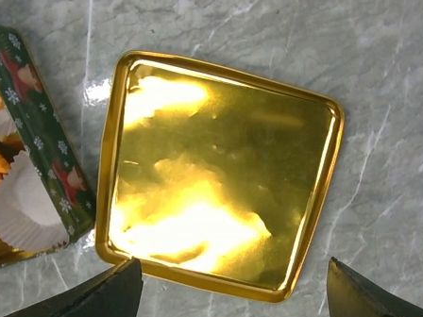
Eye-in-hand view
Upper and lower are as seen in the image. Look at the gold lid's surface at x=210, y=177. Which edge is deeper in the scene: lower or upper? lower
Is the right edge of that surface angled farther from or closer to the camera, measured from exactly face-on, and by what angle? 9 degrees closer
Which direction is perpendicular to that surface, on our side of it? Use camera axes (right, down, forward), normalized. (-0.15, 0.14, -0.98)
